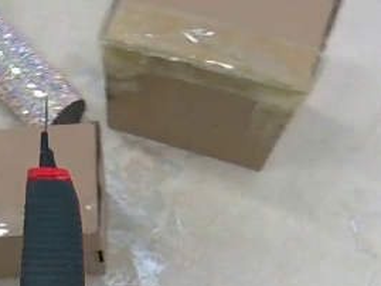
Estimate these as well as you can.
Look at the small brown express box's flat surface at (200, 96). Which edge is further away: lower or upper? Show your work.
Normal (right, down, forward): x=-0.27, y=0.86, z=-0.42
Result: Lower
